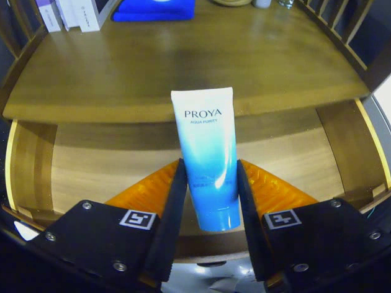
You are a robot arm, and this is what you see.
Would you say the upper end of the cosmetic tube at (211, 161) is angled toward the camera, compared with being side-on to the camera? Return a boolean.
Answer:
True
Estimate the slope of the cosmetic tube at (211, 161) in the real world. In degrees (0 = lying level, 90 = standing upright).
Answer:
29°.
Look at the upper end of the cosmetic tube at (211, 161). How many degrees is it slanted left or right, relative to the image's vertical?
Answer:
7° left.
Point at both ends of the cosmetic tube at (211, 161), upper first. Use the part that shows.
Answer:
(203, 88) and (221, 232)
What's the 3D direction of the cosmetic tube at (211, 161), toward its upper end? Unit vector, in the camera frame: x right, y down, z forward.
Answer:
[-0.10, -0.97, -0.22]
